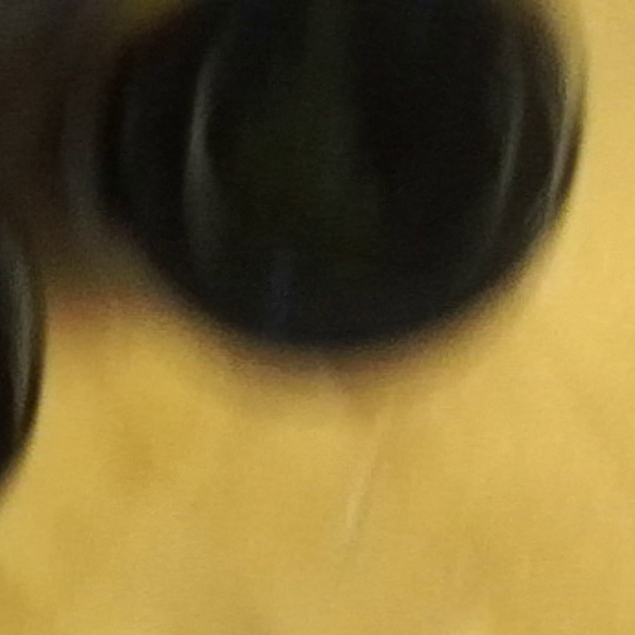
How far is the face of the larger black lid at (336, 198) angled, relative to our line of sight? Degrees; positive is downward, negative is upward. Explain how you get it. Normal (right, down, forward): [0.22, 0.04, -0.98]
Result: 0
